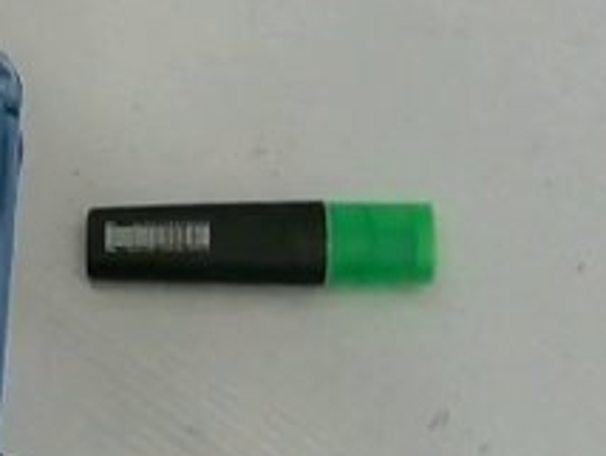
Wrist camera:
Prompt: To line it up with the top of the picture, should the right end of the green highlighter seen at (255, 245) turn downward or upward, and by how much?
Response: Turn it up by 1°.

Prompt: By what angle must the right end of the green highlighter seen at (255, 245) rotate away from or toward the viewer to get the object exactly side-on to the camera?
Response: Turn it toward the viewer by 4°.

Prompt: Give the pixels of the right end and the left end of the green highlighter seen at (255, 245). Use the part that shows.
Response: (435, 249) and (88, 242)

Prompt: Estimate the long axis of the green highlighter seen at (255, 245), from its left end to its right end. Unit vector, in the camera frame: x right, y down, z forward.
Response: (0.99, 0.03, 0.11)

